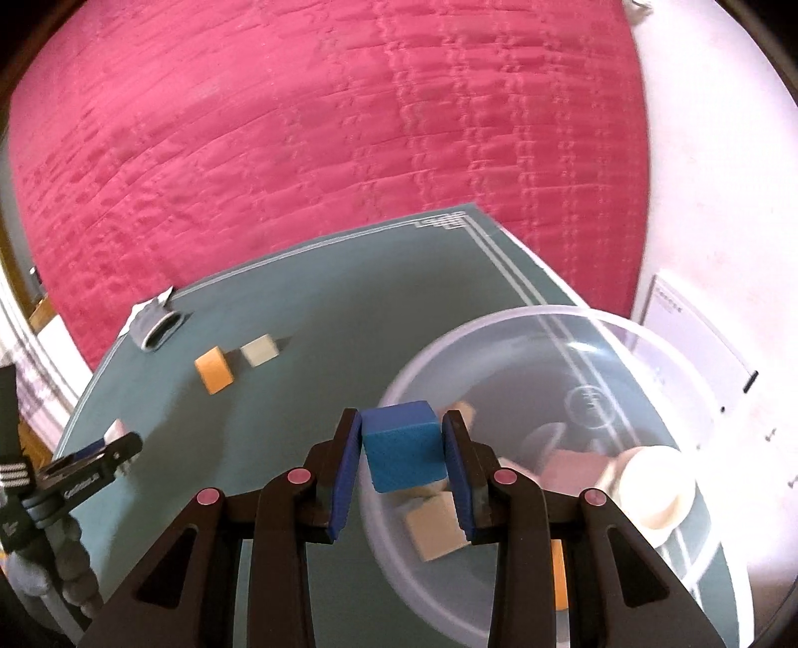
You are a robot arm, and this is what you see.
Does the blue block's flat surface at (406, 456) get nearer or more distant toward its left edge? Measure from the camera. Nearer
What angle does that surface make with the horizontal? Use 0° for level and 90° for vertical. 62 degrees
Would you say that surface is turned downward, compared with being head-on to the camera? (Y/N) Y
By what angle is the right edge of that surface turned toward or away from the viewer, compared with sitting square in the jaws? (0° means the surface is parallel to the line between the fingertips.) 10 degrees away
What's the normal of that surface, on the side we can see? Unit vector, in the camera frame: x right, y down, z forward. x=0.18, y=0.12, z=-0.98
